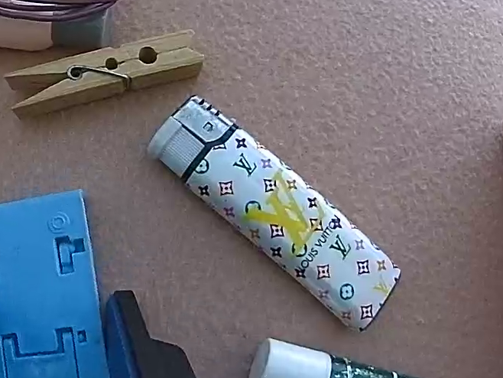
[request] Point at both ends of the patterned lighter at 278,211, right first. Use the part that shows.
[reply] 382,309 and 166,119
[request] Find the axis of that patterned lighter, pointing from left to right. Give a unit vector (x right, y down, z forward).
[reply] x=0.77, y=0.63, z=0.00
